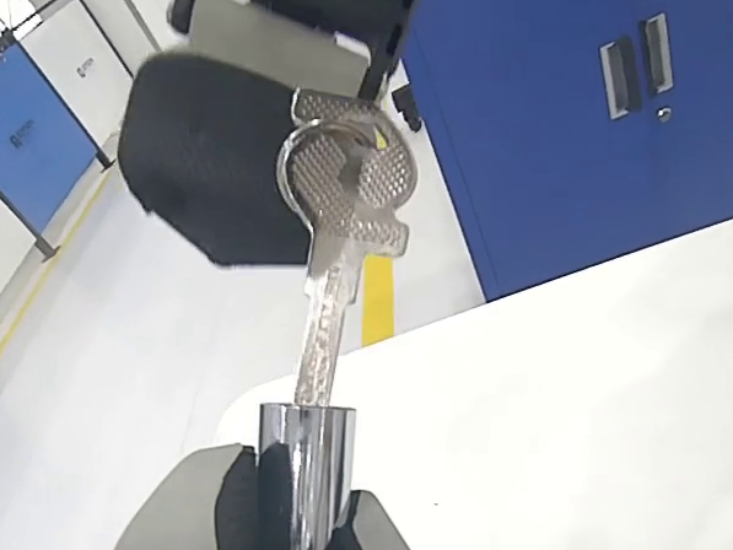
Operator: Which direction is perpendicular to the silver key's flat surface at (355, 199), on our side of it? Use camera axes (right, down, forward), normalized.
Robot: x=0.31, y=-0.09, z=-0.95
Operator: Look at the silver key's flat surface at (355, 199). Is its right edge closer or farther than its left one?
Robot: Farther.
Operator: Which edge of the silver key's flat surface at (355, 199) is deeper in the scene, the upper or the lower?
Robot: The upper edge.
